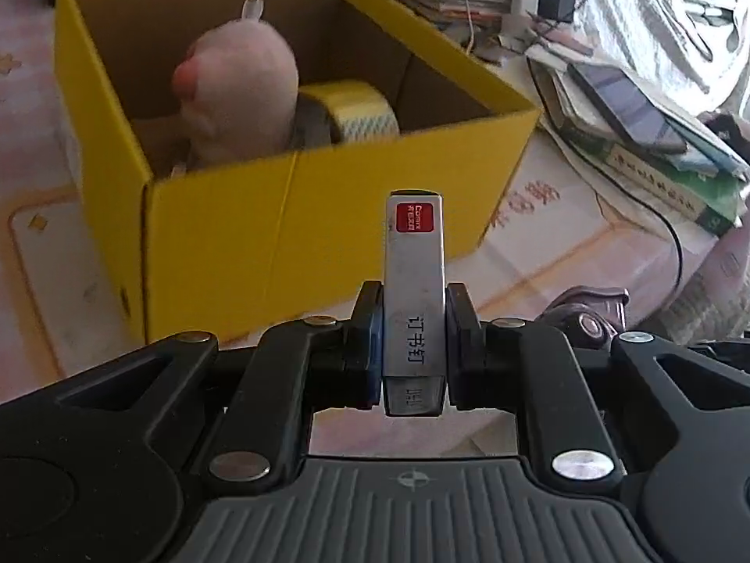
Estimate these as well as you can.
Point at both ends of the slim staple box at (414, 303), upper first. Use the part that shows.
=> (415, 190) and (414, 416)
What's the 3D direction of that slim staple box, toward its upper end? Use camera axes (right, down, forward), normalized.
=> [0.04, -0.89, 0.46]
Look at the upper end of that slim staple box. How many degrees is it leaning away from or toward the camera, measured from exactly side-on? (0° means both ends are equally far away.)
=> 26 degrees away
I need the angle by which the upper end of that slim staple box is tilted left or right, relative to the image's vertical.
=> 0 degrees
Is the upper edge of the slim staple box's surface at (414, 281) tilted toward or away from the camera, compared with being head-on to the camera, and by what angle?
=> 29 degrees away
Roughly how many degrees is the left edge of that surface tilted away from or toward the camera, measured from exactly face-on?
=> 2 degrees away
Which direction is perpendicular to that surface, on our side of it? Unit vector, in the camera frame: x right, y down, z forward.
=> [-0.08, -0.49, -0.87]
